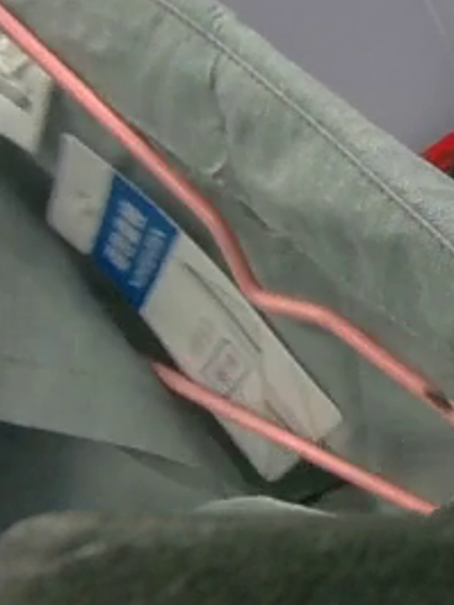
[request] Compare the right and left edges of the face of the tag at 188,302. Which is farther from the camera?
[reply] the left edge
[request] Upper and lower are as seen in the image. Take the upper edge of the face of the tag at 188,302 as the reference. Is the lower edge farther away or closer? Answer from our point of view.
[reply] farther away
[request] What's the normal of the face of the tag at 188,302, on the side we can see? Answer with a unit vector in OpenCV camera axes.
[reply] (-0.70, 0.40, -0.59)
